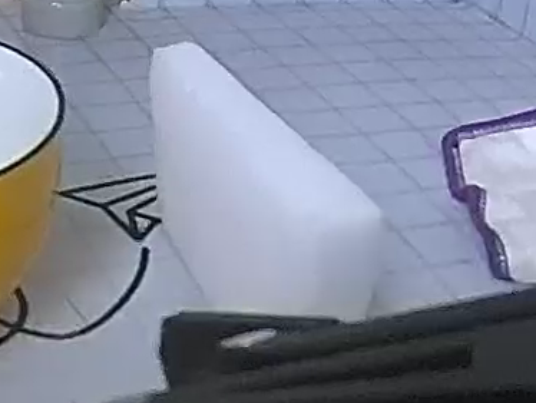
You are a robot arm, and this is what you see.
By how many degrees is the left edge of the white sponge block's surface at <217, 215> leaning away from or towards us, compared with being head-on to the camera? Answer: Away by 65°
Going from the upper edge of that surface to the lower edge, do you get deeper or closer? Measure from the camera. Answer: Deeper
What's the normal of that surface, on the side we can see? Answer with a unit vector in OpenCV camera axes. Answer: (-0.88, 0.13, -0.46)
